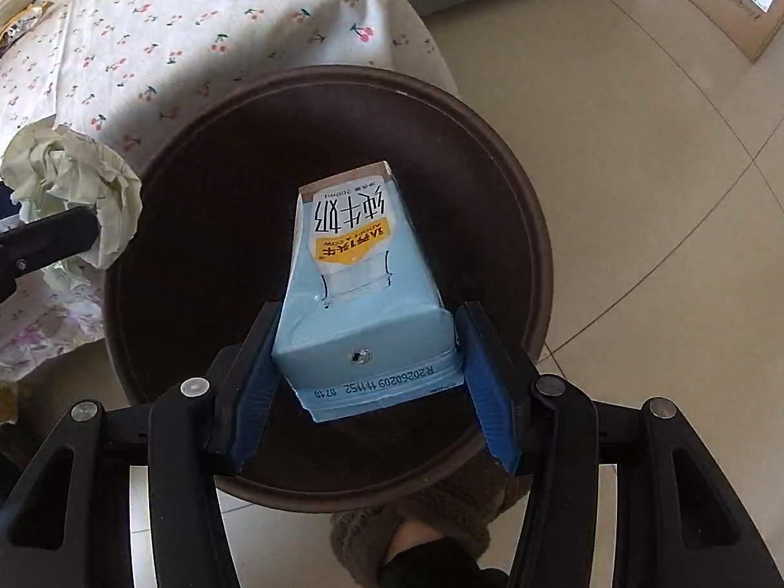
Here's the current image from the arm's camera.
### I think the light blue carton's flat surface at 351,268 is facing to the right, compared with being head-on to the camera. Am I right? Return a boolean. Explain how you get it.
Normal (right, down, forward): [-0.25, -0.73, -0.64]
Result: False

